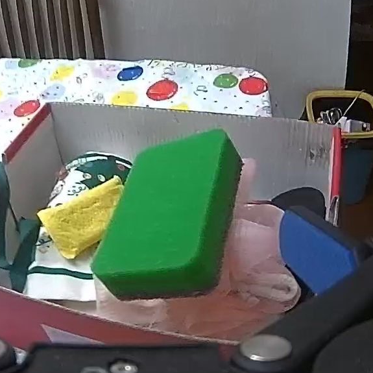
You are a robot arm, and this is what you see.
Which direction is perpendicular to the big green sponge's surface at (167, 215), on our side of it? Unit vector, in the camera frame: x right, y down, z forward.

(-0.41, -0.65, -0.64)

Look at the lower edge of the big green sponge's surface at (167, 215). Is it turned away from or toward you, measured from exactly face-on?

Toward me.

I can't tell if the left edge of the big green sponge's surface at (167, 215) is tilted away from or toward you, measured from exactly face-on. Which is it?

Away from me.

